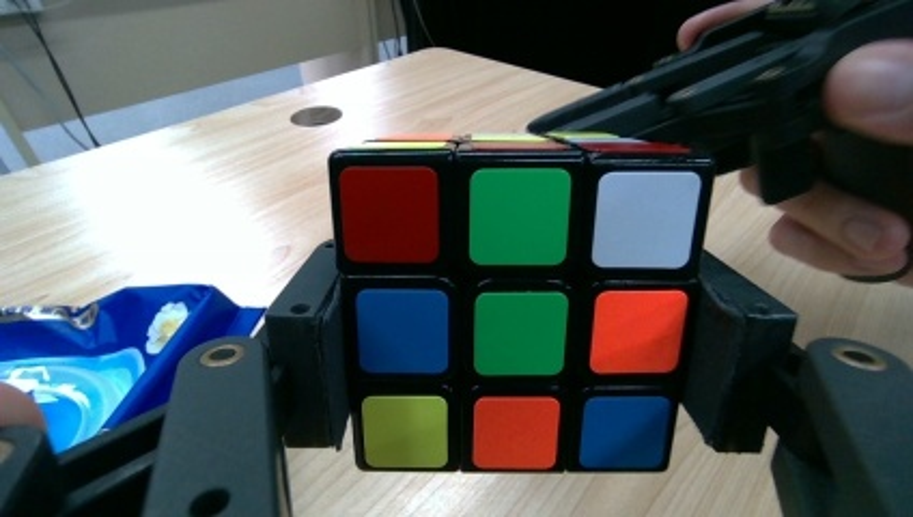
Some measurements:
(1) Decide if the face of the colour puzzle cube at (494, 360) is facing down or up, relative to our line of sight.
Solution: down
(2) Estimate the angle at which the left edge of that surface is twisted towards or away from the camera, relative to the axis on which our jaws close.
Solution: away by 3 deg
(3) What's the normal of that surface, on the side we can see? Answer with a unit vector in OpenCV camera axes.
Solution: x=-0.05, y=0.25, z=-0.97
